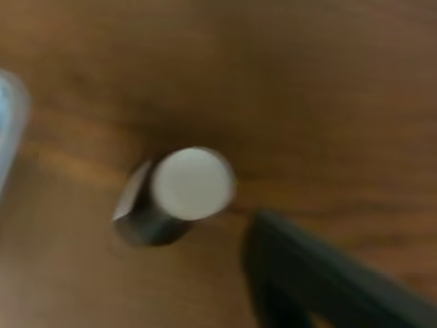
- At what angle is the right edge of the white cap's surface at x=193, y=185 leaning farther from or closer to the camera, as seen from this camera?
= Farther by 13°.
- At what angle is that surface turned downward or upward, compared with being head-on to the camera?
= Up by 8°.
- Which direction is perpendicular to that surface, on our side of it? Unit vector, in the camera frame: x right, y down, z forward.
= [0.27, -0.18, -0.95]
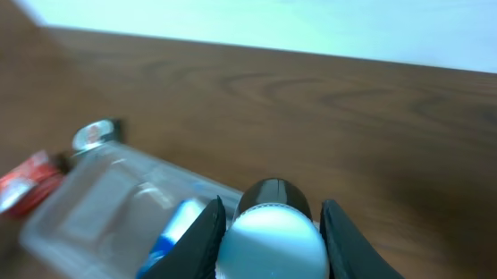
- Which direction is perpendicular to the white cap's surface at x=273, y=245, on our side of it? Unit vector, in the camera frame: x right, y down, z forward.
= [-0.08, 0.02, -1.00]
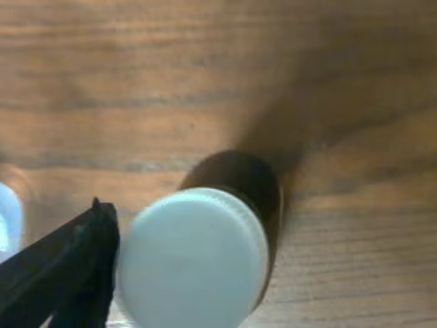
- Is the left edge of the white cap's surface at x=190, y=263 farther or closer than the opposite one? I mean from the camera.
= Farther.
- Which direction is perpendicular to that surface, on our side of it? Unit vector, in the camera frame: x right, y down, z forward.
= [-0.19, -0.04, -0.98]
